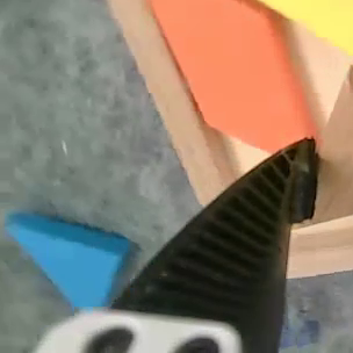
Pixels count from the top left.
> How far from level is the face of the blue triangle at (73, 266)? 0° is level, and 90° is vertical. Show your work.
Normal (right, down, forward): x=-0.27, y=0.56, z=-0.78
Up: x=-0.25, y=0.59, z=-0.76
Result: 3 degrees
